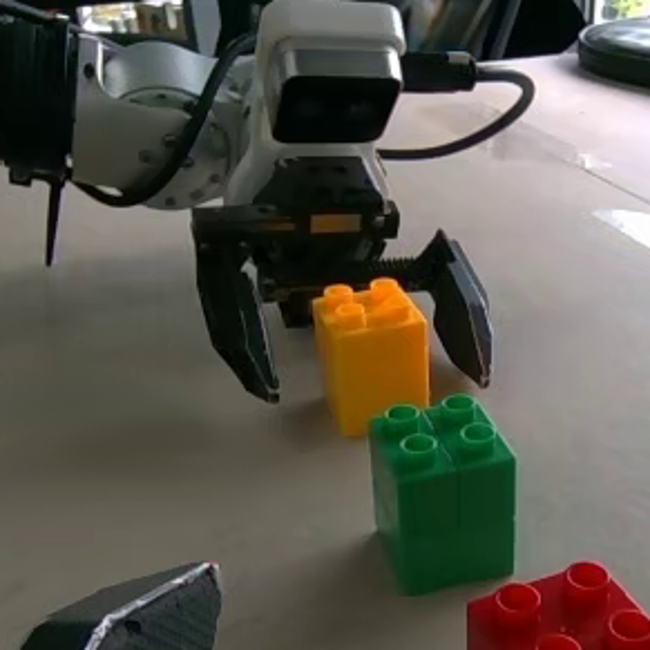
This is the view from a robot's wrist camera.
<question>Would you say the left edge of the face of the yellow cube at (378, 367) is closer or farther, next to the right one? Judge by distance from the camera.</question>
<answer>Closer</answer>
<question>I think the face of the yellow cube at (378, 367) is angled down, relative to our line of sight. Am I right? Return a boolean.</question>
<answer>True</answer>
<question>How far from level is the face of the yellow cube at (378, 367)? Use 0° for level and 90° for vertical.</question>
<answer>87 degrees</answer>
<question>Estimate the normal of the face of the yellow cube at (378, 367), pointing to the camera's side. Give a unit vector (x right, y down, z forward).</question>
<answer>(0.19, 0.45, -0.87)</answer>
